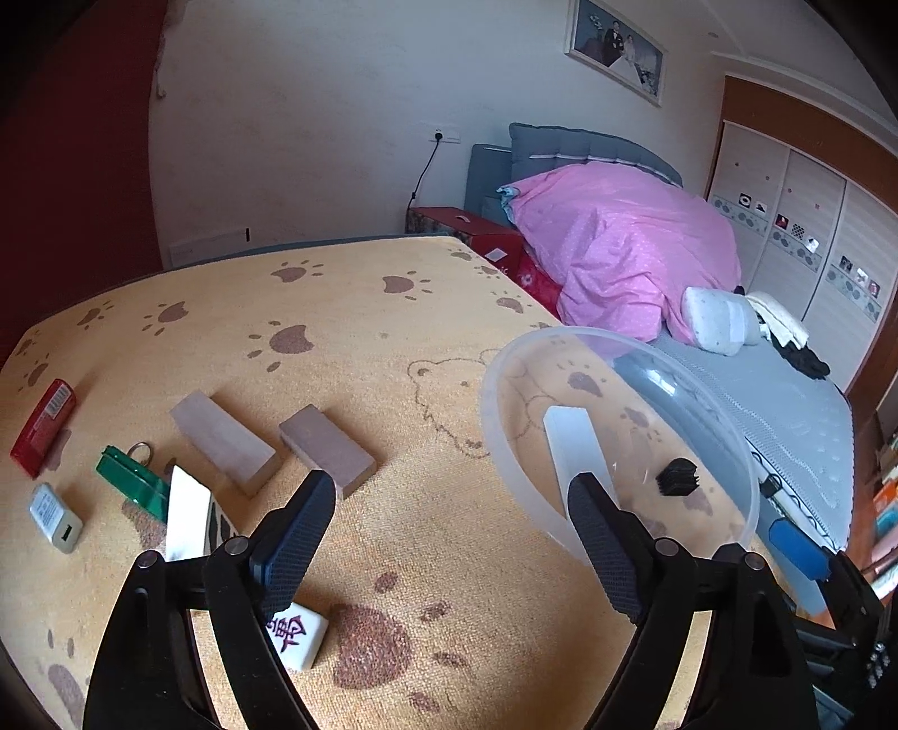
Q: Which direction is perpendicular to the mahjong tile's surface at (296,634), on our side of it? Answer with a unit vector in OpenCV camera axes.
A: x=0.15, y=-0.76, z=-0.63
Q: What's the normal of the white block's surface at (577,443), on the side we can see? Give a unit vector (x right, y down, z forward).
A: x=0.11, y=-0.76, z=-0.64
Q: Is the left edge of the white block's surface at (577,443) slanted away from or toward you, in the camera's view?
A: Toward me
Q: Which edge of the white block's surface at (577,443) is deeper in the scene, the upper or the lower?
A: The upper edge
